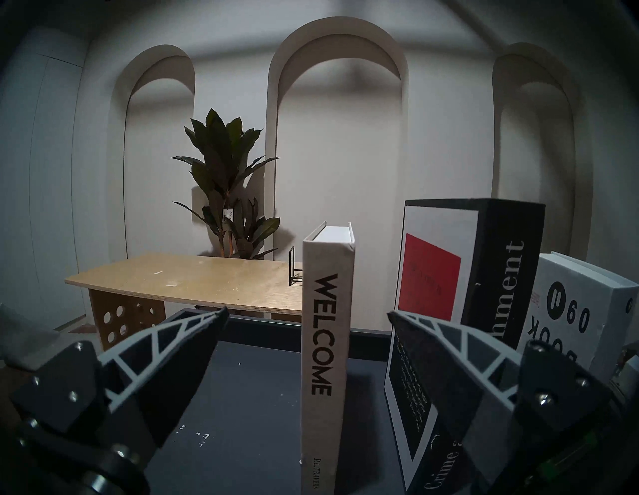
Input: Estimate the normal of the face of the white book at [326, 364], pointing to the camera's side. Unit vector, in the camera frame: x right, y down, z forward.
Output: x=-0.10, y=0.17, z=-0.98
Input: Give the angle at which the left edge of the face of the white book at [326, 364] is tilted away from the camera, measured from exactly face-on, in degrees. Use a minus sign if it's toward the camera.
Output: 5
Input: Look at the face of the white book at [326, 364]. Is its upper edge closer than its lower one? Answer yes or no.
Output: yes
